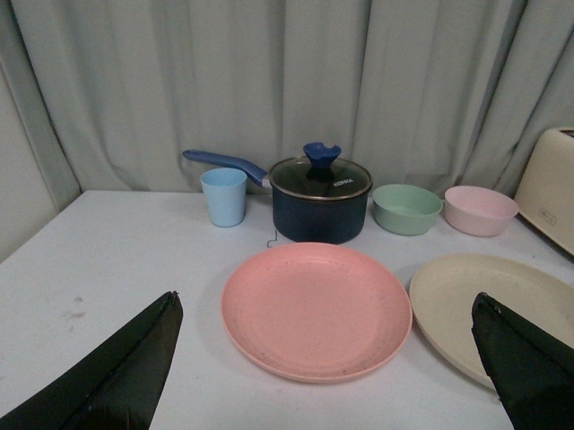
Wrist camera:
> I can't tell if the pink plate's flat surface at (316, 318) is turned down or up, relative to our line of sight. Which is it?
up
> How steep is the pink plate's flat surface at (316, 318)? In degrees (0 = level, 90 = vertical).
0 degrees
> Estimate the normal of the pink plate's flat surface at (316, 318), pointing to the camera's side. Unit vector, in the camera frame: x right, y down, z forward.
[0.02, -0.86, -0.51]
